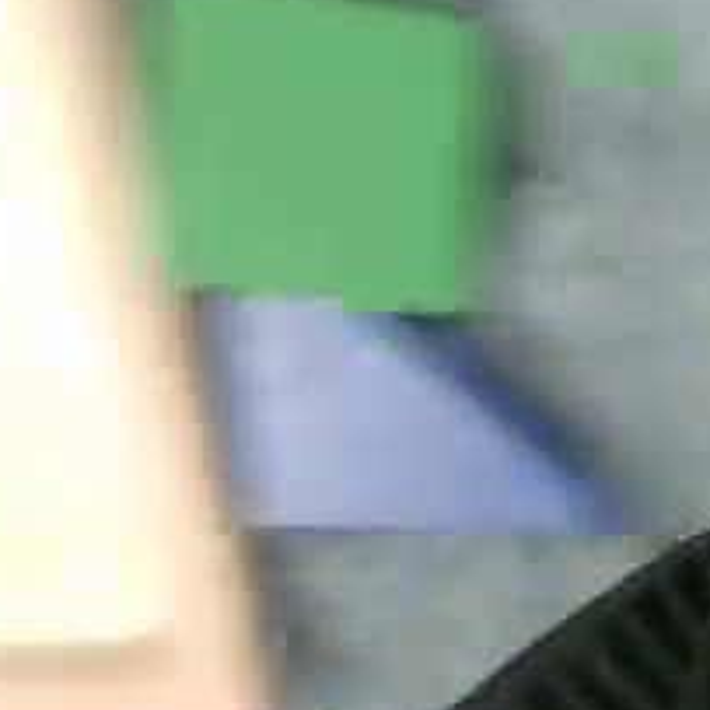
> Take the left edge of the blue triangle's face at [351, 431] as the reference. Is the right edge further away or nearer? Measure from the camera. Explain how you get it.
Normal (right, down, forward): [-0.35, 0.40, -0.84]
Result: nearer
